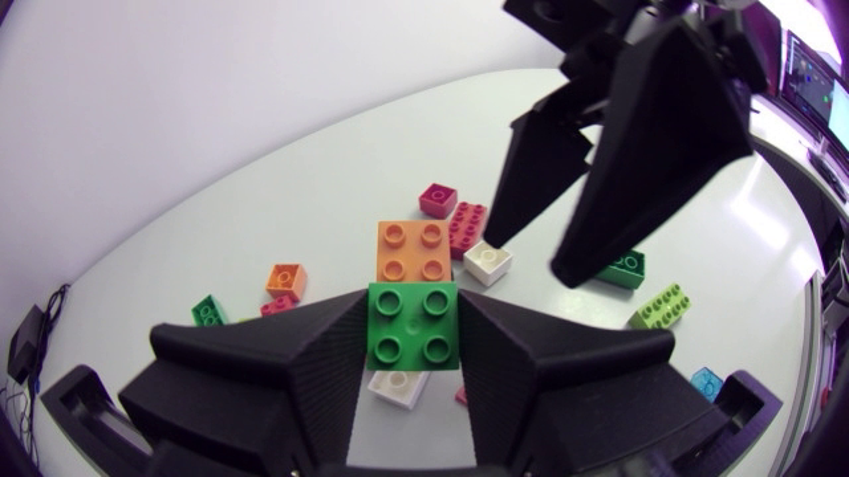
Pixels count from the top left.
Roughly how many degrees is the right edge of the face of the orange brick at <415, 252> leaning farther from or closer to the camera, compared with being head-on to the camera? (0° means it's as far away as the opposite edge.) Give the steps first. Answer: Normal (right, down, forward): [-0.01, -0.47, -0.89]
Result: Closer to the camera by 2°
